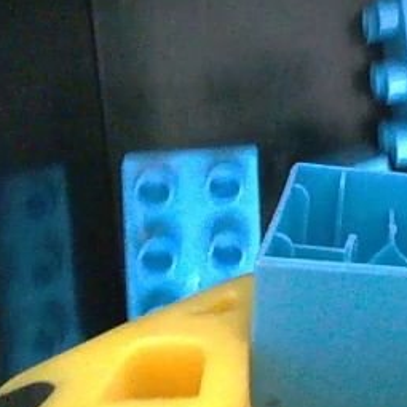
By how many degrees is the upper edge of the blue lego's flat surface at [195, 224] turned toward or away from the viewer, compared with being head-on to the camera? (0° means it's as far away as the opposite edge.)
10° toward
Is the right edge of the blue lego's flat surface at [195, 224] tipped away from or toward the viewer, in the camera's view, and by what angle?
7° toward
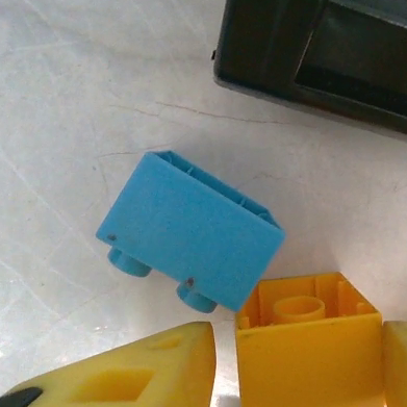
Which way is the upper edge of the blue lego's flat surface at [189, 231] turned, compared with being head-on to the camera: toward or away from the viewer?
Toward
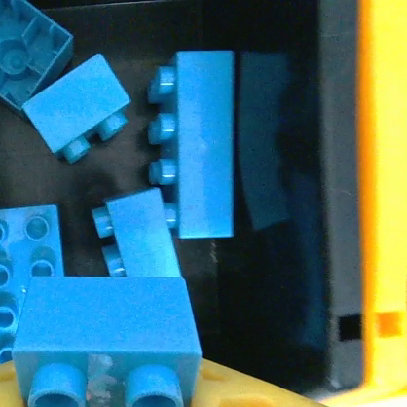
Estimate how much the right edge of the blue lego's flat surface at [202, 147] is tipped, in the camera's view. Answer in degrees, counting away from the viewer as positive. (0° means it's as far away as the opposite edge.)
16
